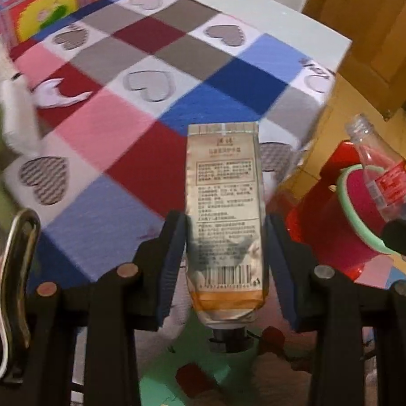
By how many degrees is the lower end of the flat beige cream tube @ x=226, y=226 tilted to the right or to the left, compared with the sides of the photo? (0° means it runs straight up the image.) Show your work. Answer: Ends: lower x=228, y=329; upper x=223, y=122
Result: 1° to the right
